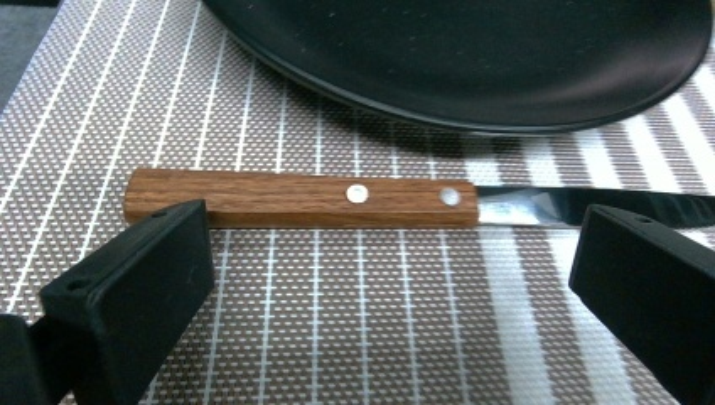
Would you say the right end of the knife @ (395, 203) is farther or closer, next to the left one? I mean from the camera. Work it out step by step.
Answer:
Ends: right (714, 211); left (124, 196)
Axis, left to right (right, down, forward): [0.98, 0.02, 0.19]
Result: farther
